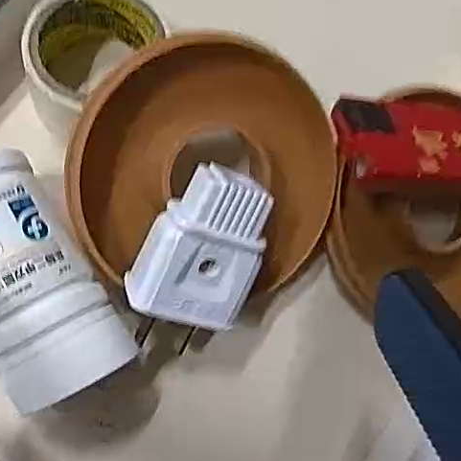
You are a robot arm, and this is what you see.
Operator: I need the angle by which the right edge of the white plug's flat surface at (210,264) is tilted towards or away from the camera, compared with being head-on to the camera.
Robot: away from the camera by 17 degrees
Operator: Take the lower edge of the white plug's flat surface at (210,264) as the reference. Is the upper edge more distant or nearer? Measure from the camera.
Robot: nearer
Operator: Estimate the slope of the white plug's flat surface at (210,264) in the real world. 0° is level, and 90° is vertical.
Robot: 30 degrees
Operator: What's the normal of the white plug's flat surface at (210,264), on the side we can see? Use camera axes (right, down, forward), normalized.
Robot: x=0.31, y=0.31, z=-0.90
